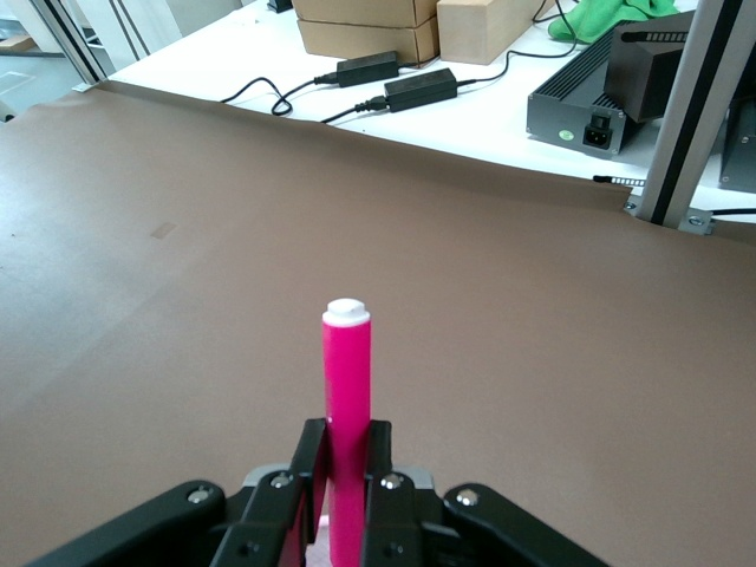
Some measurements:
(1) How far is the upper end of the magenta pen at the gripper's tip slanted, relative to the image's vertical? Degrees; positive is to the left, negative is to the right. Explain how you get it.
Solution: Ends: upper (x=346, y=299); lower (x=346, y=566)
Result: 0
